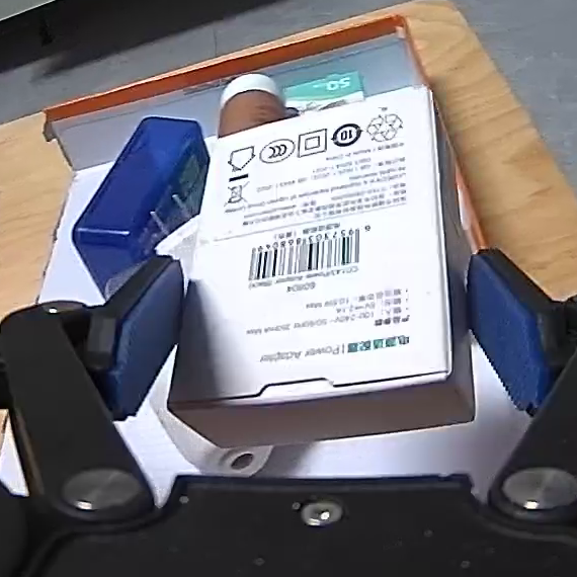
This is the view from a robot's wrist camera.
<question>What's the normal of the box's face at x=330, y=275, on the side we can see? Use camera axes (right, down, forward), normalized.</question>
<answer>[-0.34, -0.51, -0.79]</answer>
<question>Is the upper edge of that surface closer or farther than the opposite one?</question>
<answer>Farther.</answer>
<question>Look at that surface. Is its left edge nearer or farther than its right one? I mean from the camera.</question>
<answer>Farther.</answer>
